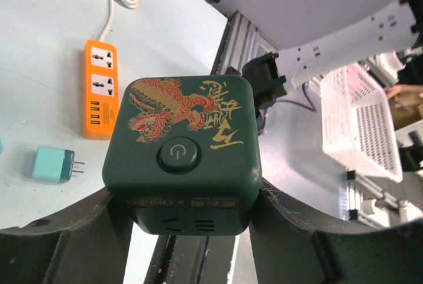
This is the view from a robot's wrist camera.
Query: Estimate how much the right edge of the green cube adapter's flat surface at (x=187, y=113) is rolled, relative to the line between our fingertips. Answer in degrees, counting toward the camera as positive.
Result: 4
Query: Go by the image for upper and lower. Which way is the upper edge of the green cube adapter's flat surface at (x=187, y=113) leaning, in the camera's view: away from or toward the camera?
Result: away
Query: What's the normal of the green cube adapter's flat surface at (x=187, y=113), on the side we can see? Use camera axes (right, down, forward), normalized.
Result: x=-0.02, y=-0.56, z=-0.83
